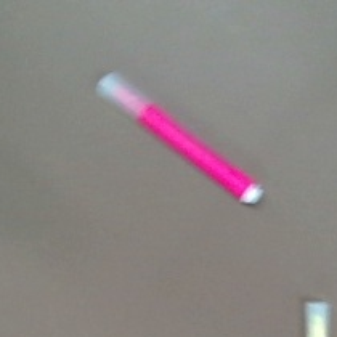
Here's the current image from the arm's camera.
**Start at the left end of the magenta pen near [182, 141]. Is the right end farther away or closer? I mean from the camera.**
Closer.

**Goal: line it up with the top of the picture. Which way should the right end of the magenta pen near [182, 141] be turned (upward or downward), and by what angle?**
Turn it up by 37 degrees.

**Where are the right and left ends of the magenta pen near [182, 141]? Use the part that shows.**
[259, 200] and [100, 79]

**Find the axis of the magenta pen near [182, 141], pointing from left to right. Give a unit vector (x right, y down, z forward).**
(0.79, 0.57, -0.23)

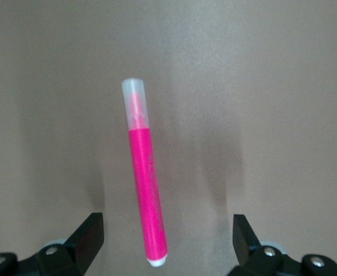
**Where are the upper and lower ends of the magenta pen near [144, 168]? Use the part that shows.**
[131, 78] and [159, 266]

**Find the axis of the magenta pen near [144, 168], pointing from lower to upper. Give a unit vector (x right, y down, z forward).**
(-0.14, -0.99, 0.04)

